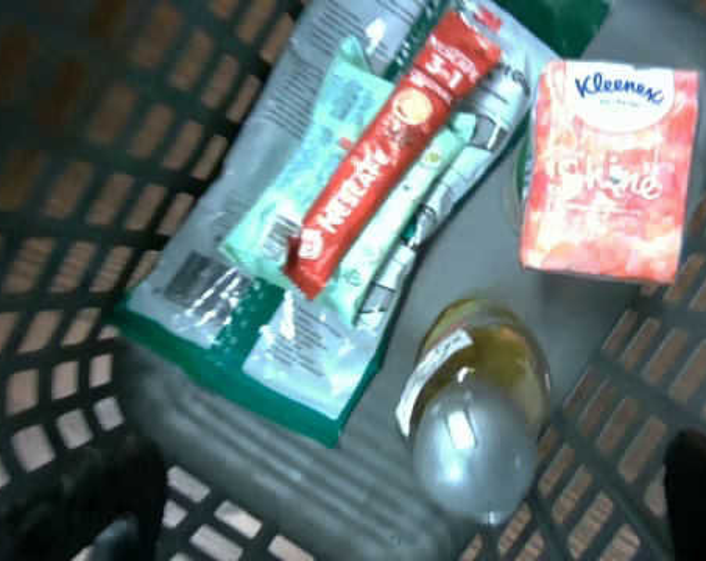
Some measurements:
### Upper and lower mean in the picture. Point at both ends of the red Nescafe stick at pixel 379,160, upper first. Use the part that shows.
477,28 and 288,284

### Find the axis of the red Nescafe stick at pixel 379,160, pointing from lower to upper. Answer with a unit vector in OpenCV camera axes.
x=0.59, y=-0.80, z=-0.09

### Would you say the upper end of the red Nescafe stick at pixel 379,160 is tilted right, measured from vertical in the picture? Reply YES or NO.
YES

